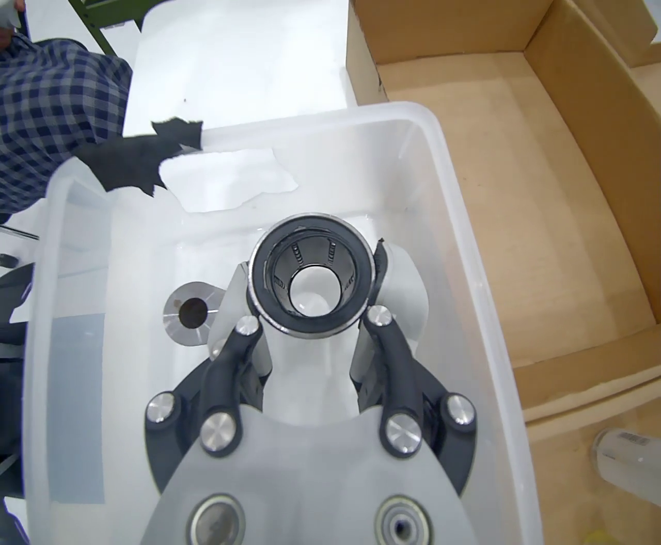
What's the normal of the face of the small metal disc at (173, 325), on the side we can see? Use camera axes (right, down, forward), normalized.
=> x=-0.01, y=-0.22, z=-0.98
